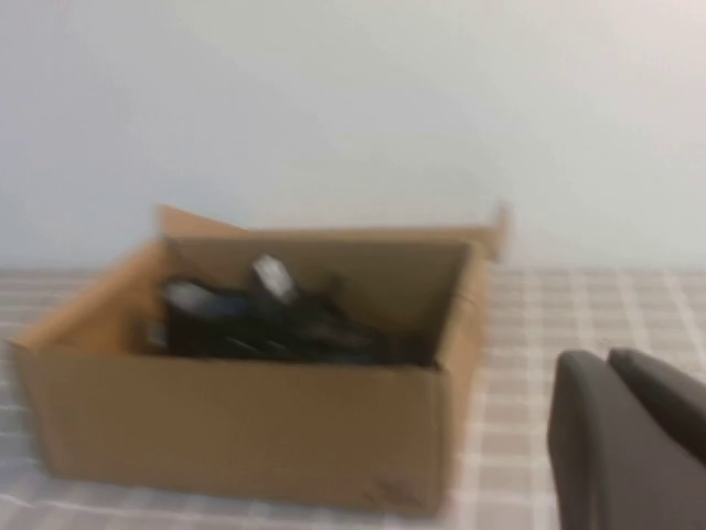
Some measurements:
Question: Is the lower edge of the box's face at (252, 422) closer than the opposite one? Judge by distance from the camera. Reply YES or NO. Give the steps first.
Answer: Normal (right, down, forward): x=-0.19, y=0.43, z=-0.88
Result: NO

